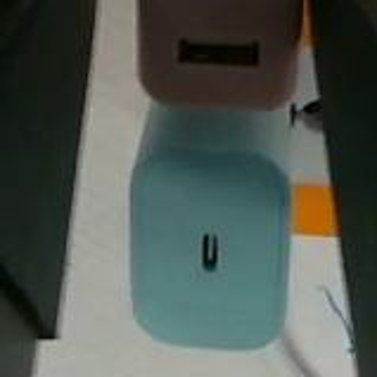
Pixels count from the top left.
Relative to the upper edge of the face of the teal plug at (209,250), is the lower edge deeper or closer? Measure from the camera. deeper
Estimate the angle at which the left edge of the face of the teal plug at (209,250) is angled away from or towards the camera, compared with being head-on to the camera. 6 degrees away
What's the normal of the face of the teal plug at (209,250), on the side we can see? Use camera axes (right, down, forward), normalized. (-0.09, 0.63, -0.77)
